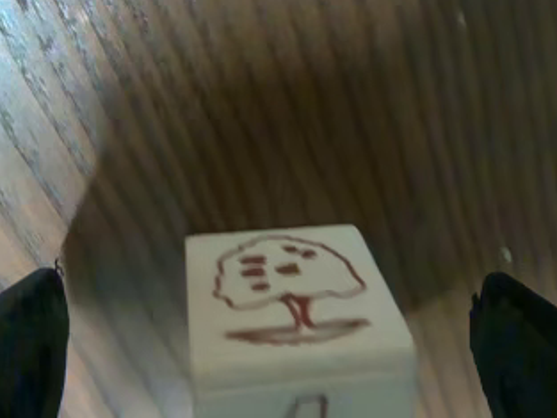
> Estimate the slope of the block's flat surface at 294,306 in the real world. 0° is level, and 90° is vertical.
84°
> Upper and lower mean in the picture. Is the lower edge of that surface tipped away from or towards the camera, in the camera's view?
Towards
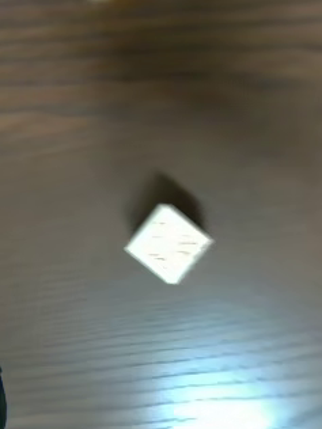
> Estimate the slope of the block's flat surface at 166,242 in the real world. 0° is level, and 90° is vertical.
1°
